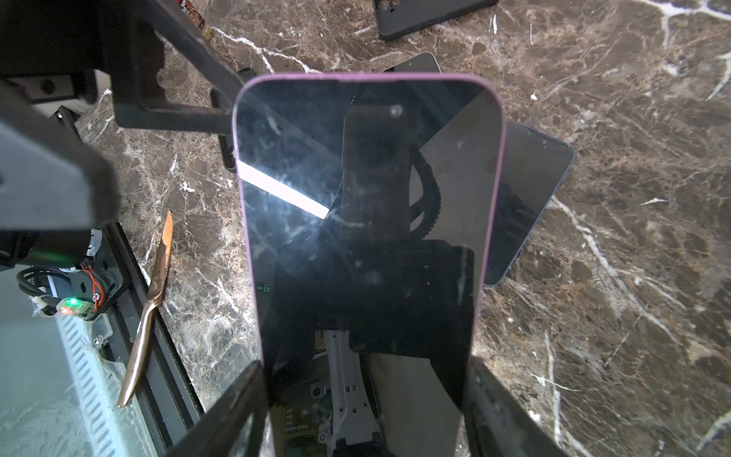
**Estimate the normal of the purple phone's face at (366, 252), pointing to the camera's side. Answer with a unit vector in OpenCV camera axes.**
(-0.02, 0.29, -0.96)

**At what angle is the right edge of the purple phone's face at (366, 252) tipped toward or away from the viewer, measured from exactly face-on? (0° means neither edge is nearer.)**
1° toward

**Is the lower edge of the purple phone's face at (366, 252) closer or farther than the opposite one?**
farther

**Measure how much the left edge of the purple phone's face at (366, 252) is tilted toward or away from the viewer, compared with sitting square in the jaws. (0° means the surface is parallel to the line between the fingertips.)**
2° away

